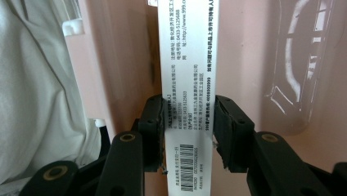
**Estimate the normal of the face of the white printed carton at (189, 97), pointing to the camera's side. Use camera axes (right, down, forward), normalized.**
[-0.10, 0.30, -0.95]

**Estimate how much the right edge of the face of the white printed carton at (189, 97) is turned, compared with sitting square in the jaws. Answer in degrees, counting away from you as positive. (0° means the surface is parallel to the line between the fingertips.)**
-6

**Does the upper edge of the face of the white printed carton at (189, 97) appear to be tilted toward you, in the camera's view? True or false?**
True.

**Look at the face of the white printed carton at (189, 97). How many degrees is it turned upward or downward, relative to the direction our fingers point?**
0°.

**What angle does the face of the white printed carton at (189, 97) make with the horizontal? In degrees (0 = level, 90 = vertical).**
4°.

